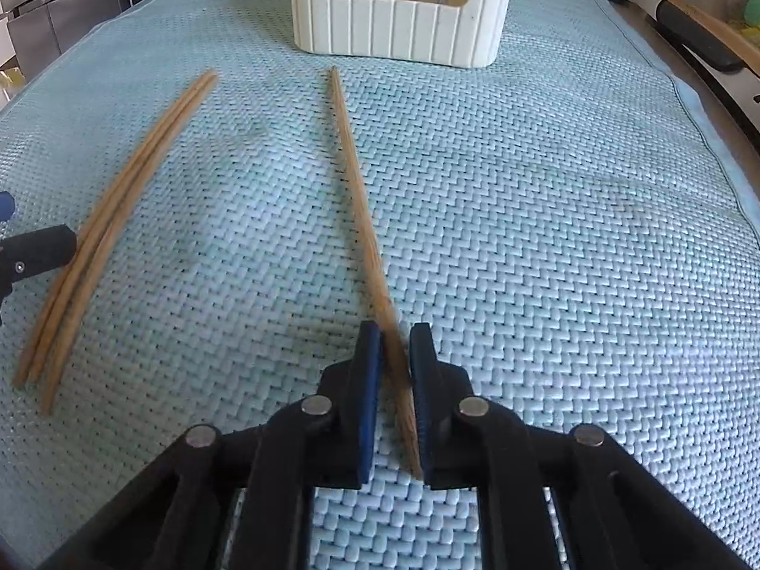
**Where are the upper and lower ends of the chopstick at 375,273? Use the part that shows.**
332,67 and 423,477

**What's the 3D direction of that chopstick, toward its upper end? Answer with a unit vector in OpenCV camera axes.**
[-0.19, -0.85, 0.49]

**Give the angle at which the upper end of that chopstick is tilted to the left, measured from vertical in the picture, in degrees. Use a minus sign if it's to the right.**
13

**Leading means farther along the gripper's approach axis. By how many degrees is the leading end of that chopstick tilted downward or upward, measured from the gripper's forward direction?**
38° up

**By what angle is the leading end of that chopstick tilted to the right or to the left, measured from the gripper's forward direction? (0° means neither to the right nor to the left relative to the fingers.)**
15° left

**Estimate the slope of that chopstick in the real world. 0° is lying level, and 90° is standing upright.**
0°

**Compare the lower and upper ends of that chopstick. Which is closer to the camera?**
lower

